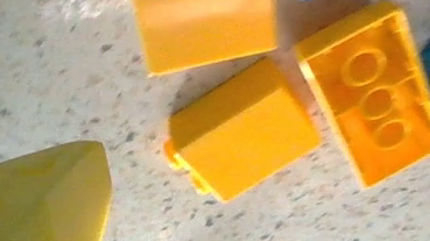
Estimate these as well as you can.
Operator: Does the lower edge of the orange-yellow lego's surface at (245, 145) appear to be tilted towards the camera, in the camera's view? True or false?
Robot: false
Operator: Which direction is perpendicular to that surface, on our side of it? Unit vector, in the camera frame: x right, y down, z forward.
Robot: (0.19, 0.65, -0.74)
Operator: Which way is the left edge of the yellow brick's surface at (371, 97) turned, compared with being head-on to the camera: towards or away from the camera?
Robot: towards the camera
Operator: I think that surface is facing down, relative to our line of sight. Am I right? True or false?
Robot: true
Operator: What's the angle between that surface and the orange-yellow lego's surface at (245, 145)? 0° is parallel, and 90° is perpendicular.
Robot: 2°
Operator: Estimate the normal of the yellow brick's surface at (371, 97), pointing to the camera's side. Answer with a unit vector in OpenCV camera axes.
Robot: (0.21, 0.63, -0.75)
